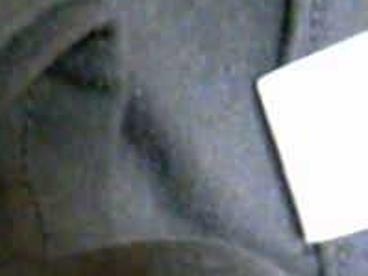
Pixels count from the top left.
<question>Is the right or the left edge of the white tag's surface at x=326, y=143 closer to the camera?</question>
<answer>left</answer>
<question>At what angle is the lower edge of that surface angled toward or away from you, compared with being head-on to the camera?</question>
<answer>away by 1°</answer>
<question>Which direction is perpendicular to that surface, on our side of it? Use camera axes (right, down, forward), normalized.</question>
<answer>[0.50, -0.01, -0.87]</answer>
